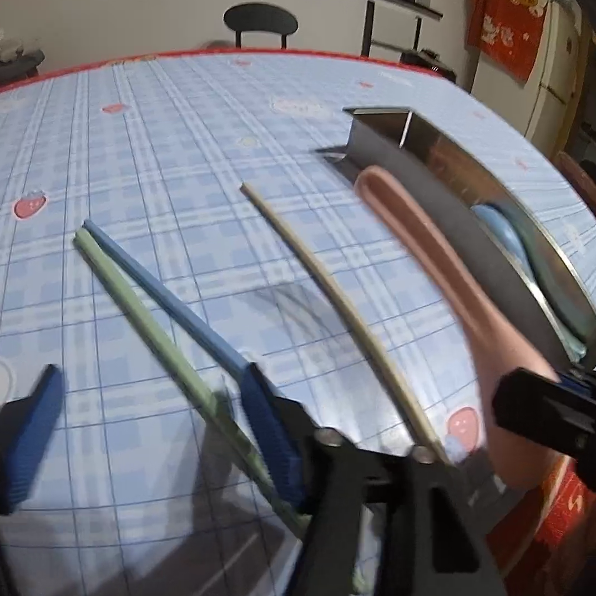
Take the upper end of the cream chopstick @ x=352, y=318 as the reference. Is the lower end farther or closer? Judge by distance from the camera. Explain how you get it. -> Ends: lower x=438, y=464; upper x=242, y=184
Axis, upper to lower (right, down, forward): [0.54, 0.75, -0.38]
Result: closer
